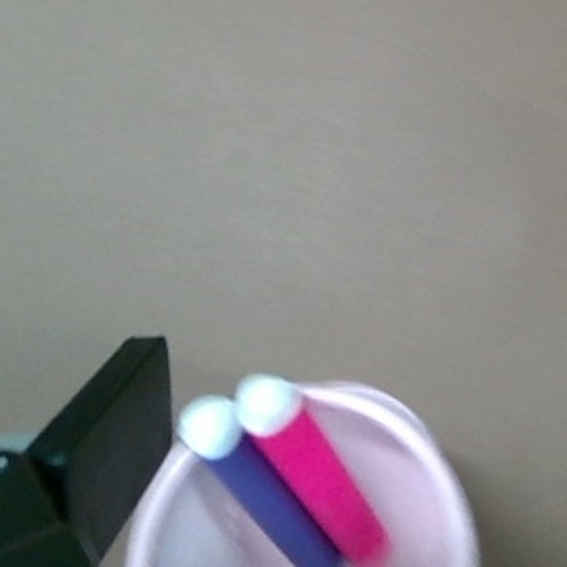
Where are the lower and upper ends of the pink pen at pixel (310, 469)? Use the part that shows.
(382, 562) and (243, 380)
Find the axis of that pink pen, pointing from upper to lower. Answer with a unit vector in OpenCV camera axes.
[0.43, 0.65, 0.63]
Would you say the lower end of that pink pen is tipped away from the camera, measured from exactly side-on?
Yes
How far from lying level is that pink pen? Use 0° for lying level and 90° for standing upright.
48 deg
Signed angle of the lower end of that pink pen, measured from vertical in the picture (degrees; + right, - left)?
37
